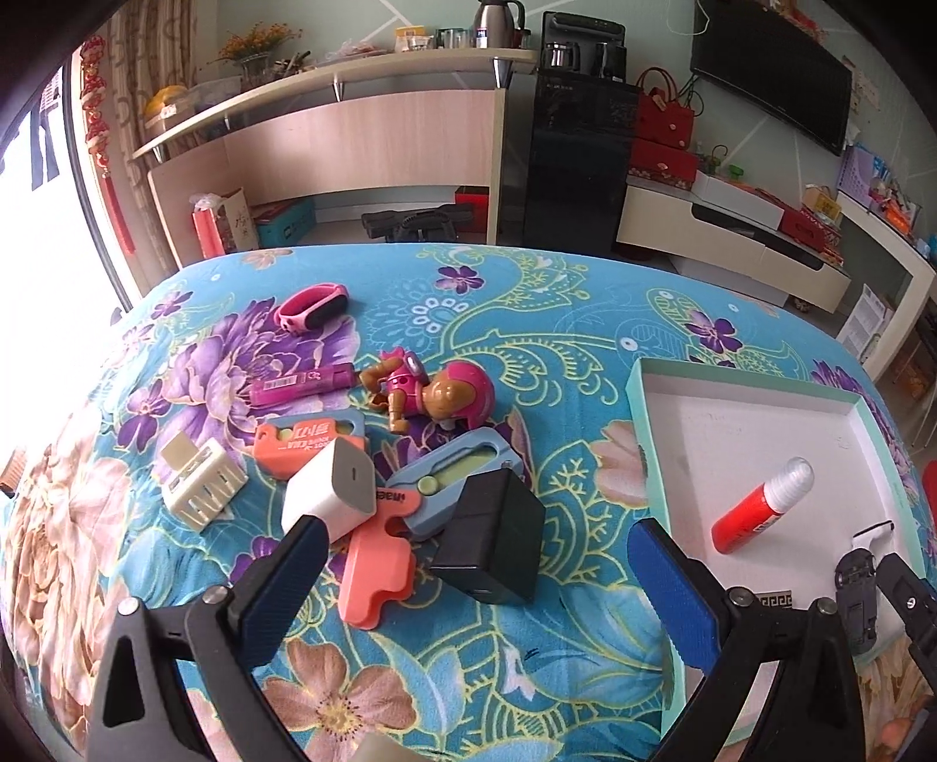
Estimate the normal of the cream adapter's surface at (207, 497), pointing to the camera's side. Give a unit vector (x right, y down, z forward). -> [0.85, 0.38, -0.37]
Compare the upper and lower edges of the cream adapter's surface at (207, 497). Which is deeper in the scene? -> lower
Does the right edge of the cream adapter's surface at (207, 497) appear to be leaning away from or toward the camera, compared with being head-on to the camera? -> away
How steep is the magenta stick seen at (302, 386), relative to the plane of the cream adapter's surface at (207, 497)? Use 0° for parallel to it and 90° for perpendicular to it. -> 44°
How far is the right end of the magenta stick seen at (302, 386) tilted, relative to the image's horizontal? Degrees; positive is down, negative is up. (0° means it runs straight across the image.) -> -14
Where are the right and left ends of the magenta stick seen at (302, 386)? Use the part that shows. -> (357, 373) and (249, 400)
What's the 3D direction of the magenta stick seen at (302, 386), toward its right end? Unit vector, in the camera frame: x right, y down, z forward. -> [0.97, -0.20, 0.15]
